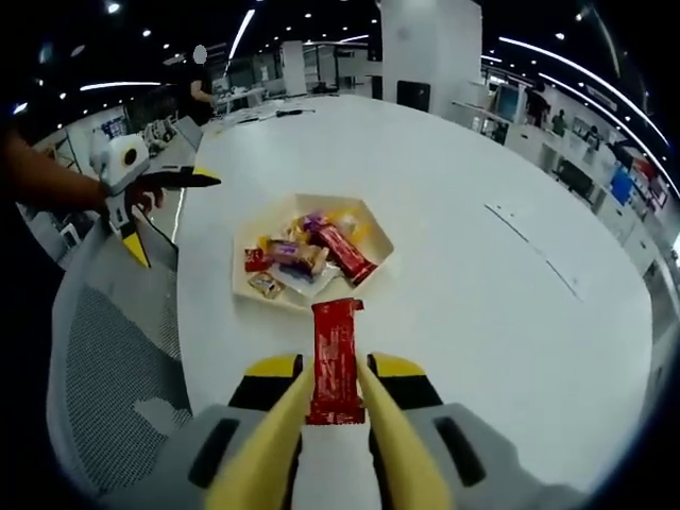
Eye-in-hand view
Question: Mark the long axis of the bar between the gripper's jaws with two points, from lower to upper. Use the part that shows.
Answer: [337, 424] and [332, 298]

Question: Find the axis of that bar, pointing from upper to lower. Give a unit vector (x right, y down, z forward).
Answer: [0.05, 0.79, -0.60]

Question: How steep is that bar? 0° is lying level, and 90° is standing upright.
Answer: 5°

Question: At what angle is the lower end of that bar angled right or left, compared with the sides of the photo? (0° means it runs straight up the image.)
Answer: 2° right

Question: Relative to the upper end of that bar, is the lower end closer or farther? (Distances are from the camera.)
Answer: closer

